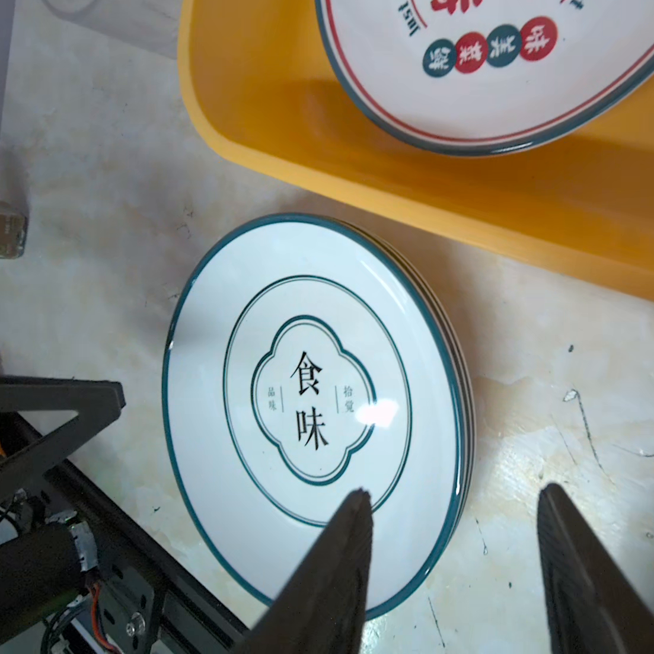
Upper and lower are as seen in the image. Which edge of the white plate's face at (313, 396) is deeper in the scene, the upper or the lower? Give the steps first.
Normal (right, down, forward): x=-0.63, y=0.12, z=-0.77
Result: Lower
